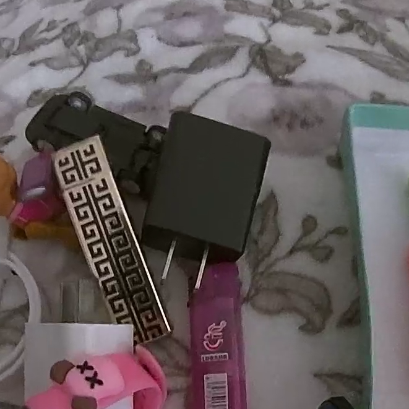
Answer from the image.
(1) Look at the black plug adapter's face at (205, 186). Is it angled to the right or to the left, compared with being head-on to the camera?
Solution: Right
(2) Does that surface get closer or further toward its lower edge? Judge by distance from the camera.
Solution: Closer
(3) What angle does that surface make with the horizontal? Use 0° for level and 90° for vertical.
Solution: 19°
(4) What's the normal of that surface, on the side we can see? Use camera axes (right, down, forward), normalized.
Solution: [0.17, -0.37, -0.91]
